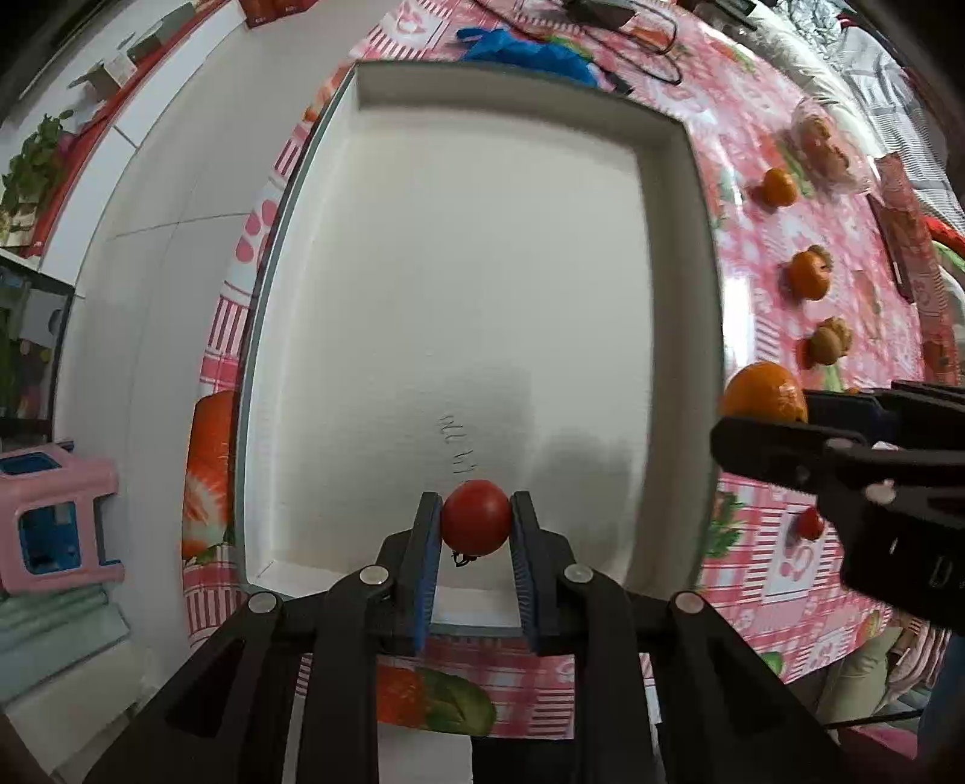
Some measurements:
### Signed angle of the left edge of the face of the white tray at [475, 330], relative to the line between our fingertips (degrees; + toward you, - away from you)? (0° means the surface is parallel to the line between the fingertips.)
3

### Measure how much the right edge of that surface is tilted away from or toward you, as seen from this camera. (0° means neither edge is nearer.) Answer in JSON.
{"direction": "away", "degrees": 4}

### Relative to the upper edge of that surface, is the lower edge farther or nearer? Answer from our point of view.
nearer

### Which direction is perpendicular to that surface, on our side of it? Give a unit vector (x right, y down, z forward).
(0.08, -0.10, -0.99)

